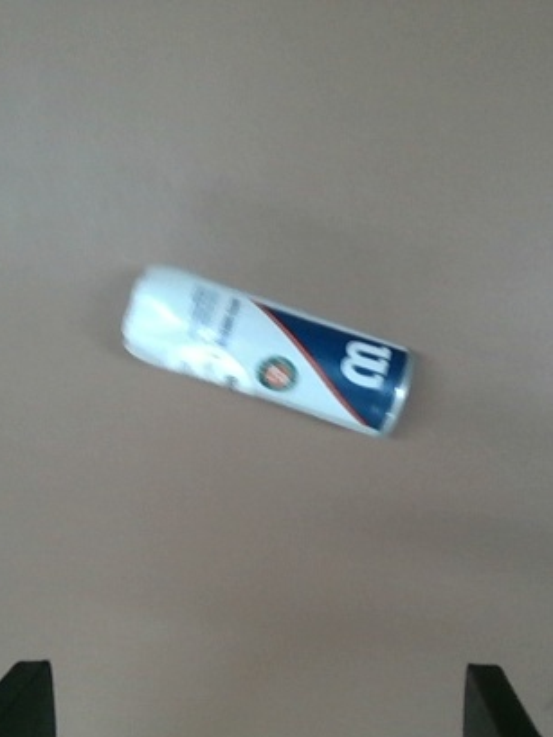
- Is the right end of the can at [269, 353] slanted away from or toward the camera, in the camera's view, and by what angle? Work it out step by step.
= Ends: right [405, 399]; left [129, 305]
Axis, left to right (right, down, forward): [0.95, 0.32, -0.04]
Result: 3 deg toward
